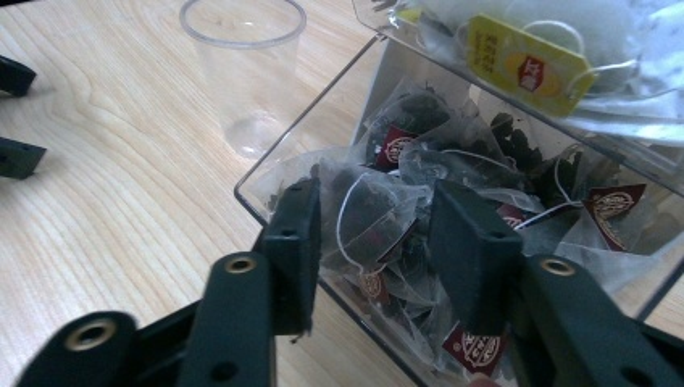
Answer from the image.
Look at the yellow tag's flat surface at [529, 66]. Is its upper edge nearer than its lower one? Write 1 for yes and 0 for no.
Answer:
1
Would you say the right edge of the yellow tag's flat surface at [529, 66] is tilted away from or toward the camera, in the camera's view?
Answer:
toward
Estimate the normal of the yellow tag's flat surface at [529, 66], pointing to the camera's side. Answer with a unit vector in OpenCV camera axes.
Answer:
[-0.68, 0.73, -0.10]
